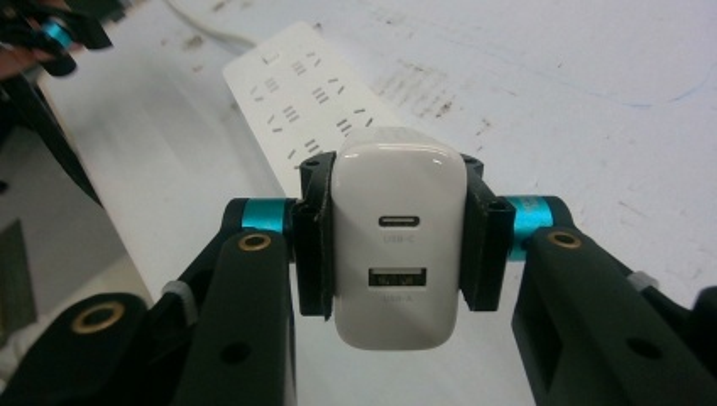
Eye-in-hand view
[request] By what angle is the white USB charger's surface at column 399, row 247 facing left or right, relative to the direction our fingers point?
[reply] 2° left
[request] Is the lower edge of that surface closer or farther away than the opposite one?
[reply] Farther away
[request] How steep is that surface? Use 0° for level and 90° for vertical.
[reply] 46°
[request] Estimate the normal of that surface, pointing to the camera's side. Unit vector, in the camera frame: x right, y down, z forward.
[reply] [-0.03, 0.23, -0.97]
